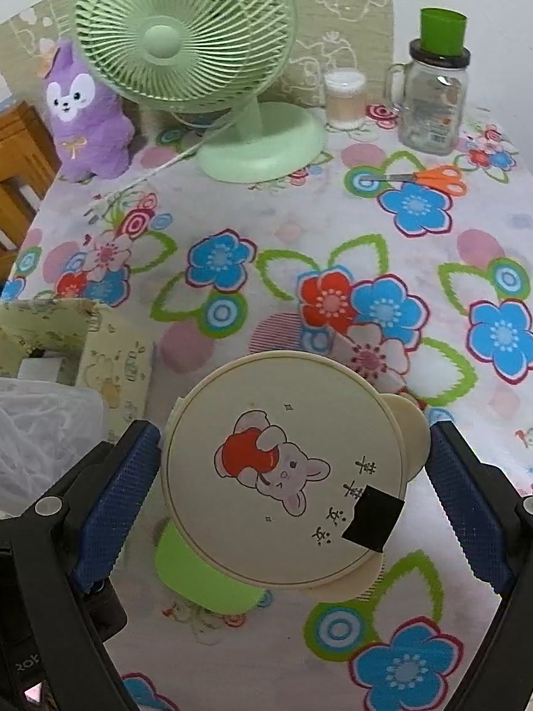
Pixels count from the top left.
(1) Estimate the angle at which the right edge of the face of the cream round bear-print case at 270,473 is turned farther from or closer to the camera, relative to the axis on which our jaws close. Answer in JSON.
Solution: {"direction": "closer", "degrees": 3}
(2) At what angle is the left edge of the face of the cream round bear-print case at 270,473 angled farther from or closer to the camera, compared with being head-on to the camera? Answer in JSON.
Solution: {"direction": "farther", "degrees": 6}
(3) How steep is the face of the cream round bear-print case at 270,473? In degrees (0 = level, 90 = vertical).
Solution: 11 degrees
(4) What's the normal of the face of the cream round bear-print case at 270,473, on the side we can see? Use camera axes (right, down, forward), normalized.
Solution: [-0.11, -0.24, -0.97]
